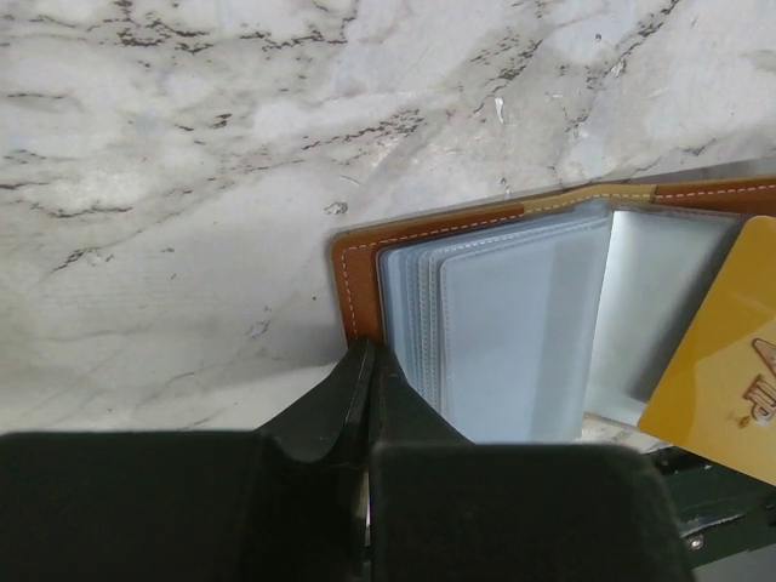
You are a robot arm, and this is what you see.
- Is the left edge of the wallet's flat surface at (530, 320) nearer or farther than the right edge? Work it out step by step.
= Normal (right, down, forward): (0.22, 0.48, -0.85)
Result: Nearer.
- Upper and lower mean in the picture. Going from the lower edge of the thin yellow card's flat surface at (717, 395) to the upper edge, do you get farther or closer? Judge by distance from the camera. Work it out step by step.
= Normal (right, down, forward): (-0.52, 0.42, -0.75)
Result: Closer.
